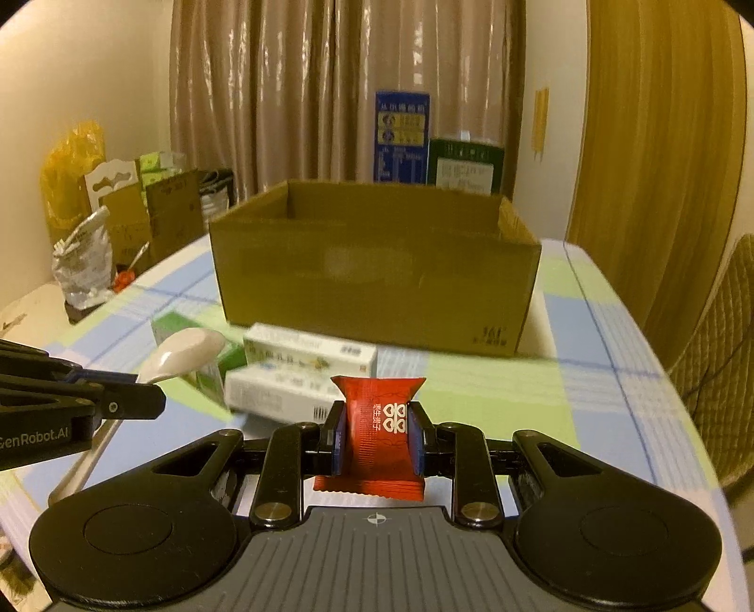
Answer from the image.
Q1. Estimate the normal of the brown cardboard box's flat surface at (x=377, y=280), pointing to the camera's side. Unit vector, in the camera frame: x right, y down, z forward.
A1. [-0.16, 0.49, -0.86]

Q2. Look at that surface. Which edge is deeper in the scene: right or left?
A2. Left.

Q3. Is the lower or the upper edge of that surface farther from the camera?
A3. Lower.

